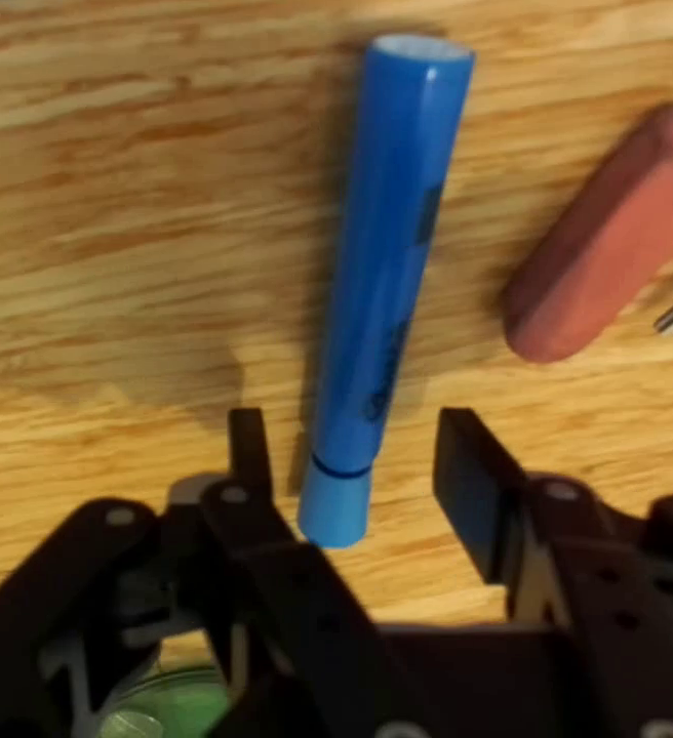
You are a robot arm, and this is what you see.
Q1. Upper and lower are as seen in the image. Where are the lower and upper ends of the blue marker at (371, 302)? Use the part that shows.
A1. (324, 548) and (424, 35)

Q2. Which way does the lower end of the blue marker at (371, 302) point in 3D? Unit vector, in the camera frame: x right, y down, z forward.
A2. x=-0.14, y=0.80, z=0.58

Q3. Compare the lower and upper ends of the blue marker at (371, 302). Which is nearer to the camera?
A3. The upper end

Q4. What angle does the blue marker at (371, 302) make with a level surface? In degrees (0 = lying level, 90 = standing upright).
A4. 1°

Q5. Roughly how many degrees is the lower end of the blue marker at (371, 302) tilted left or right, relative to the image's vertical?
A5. Left by 11°

